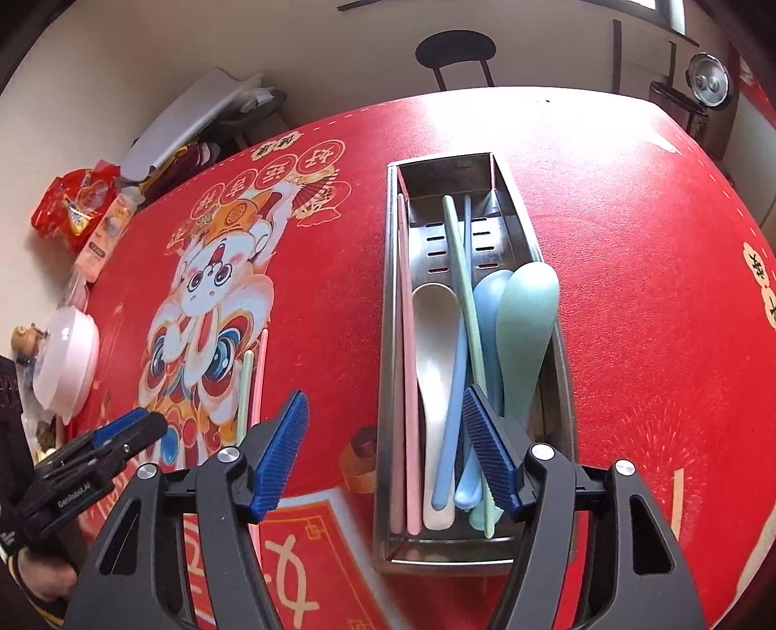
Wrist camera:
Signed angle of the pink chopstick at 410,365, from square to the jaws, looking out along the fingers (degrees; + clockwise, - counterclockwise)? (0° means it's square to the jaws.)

-1

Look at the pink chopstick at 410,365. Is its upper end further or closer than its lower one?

Further.

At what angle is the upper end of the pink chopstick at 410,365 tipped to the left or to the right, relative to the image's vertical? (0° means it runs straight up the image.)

2° left.

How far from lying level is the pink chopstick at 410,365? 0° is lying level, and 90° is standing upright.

4°.

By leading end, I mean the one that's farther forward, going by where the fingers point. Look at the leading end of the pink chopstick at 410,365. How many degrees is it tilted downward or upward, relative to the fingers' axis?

52° up.

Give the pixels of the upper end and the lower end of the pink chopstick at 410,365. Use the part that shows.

399,193 and 413,535

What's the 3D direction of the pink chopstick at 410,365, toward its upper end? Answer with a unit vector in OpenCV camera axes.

x=-0.02, y=-0.91, z=0.41

